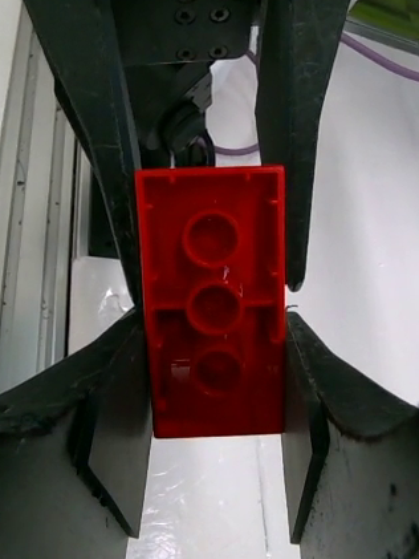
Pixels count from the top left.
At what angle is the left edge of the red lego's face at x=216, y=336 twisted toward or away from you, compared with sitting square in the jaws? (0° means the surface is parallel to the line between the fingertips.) 2° toward
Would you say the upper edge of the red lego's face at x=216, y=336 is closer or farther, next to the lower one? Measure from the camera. Closer
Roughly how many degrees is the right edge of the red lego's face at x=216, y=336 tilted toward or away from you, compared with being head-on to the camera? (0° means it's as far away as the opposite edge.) 1° toward
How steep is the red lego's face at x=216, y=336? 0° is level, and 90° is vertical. 43°
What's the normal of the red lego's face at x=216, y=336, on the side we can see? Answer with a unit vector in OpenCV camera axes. x=-0.02, y=0.20, z=-0.98
